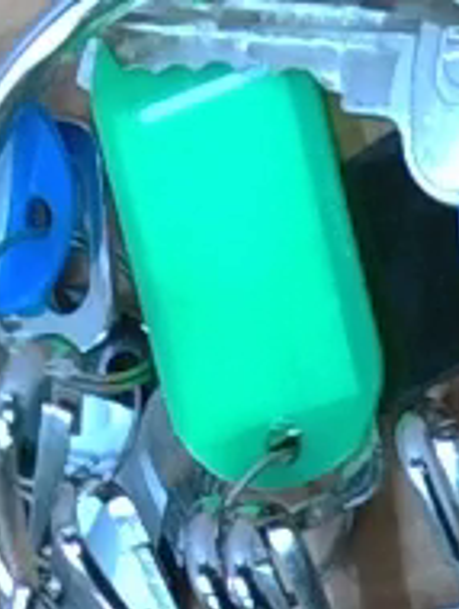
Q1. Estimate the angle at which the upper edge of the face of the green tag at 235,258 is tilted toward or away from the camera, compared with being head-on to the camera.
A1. Away from the camera by 7 degrees.

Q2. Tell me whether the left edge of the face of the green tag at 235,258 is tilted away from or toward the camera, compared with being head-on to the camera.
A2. Away from the camera.

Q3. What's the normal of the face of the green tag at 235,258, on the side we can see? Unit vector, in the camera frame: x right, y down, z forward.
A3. (-0.35, -0.08, -0.93)

